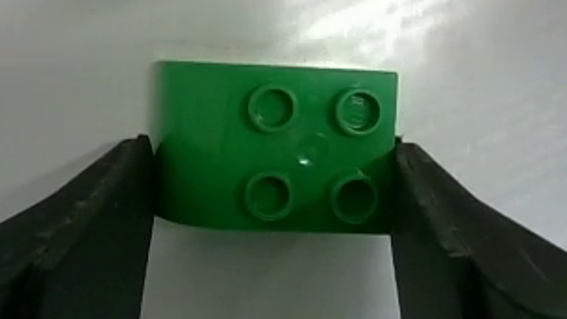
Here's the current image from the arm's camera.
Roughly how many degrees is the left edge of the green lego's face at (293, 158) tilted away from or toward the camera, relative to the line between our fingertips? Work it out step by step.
Normal (right, down, forward): x=-0.01, y=0.06, z=-1.00
Line between the fingertips: x=1.00, y=-0.01, z=-0.03
Result: 1° toward
